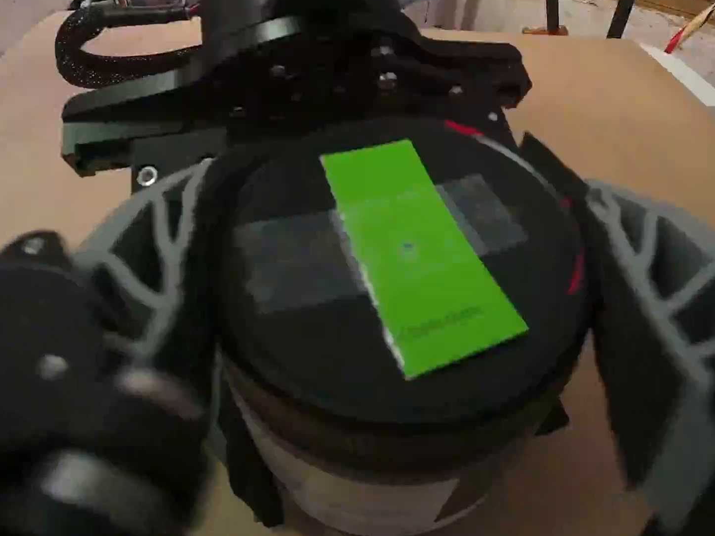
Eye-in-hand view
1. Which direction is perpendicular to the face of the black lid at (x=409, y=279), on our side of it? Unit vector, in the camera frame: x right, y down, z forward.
(0.00, -0.55, -0.84)
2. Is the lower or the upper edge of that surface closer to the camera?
The lower edge.
